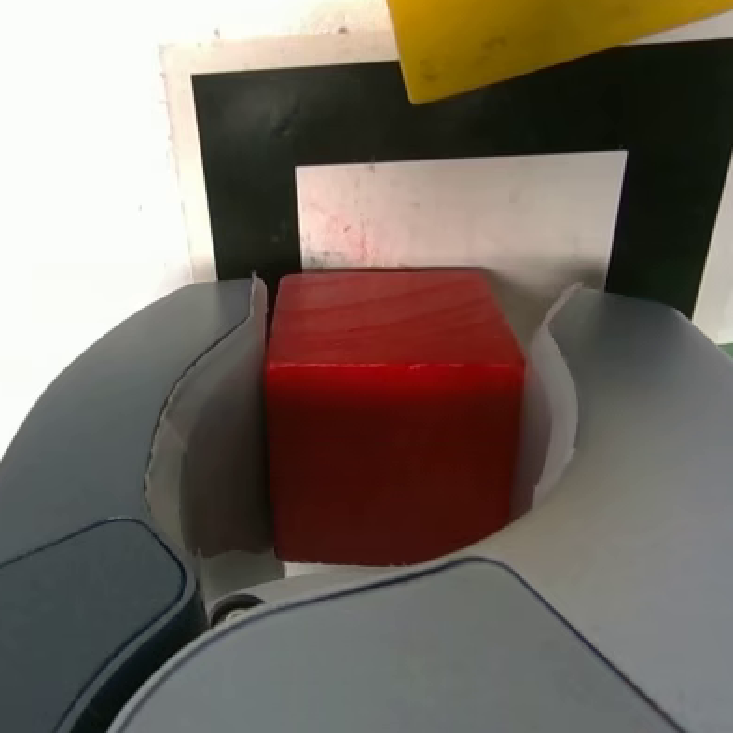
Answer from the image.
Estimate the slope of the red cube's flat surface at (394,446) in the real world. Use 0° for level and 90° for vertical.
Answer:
9°.
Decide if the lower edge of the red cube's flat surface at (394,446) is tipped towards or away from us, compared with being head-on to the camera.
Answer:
Away from us.
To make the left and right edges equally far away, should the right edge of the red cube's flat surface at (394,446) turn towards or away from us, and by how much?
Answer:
Turn it 3° towards us.
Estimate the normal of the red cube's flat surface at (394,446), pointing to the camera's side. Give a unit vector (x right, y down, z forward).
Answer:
[0.01, 0.40, -0.92]
